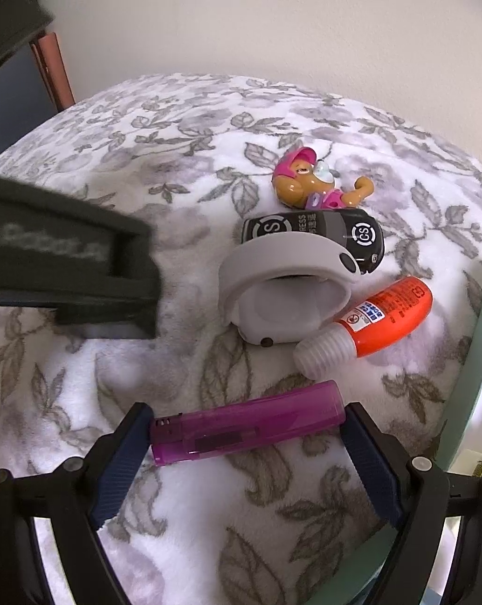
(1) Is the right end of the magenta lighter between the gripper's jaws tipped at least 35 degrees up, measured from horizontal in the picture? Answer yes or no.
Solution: No.
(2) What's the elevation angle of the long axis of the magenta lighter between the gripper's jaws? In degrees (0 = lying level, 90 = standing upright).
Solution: 2 degrees.
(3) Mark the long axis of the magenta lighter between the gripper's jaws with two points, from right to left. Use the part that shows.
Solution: (341, 398) and (151, 445)
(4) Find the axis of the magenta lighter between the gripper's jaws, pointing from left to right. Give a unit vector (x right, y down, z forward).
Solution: (0.97, -0.22, 0.08)
